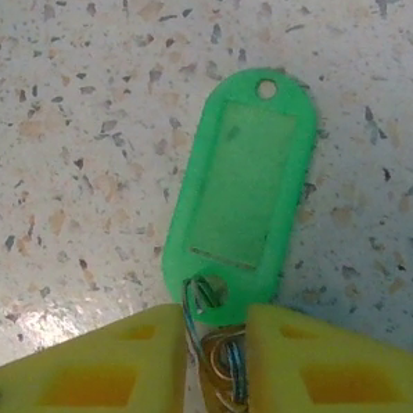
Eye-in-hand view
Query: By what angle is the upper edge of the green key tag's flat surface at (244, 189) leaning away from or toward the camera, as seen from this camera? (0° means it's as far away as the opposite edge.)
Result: 0°.
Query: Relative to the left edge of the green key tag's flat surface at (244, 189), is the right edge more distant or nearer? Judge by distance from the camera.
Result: Nearer.
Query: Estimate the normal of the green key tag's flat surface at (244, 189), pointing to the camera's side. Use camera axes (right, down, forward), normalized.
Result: [-0.23, 0.03, -0.97]
